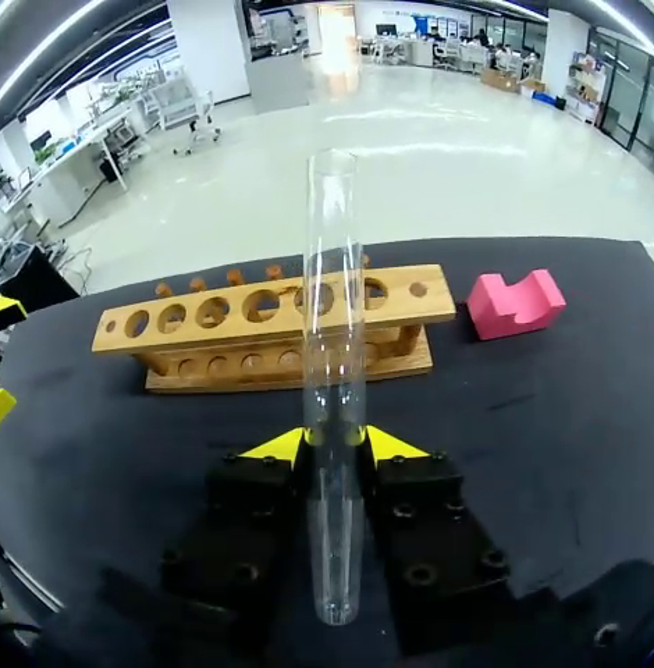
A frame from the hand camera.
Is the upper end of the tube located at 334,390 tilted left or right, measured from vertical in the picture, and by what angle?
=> left by 1°
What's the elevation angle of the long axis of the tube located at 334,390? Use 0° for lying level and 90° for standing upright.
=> 22°
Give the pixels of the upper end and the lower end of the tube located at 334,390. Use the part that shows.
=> 330,150 and 342,624
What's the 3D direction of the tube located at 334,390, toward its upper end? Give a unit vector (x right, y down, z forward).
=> x=-0.02, y=-0.99, z=0.15
